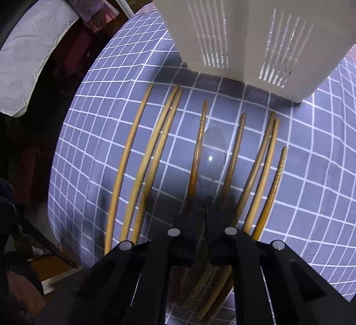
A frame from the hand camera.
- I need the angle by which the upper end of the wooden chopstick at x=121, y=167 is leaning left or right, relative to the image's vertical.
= right by 15 degrees
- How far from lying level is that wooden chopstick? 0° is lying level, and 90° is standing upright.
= 0 degrees
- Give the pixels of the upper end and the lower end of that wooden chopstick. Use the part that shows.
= x=152, y=83 and x=107, y=255
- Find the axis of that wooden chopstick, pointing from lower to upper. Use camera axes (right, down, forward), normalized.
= [0.29, -0.96, 0.01]
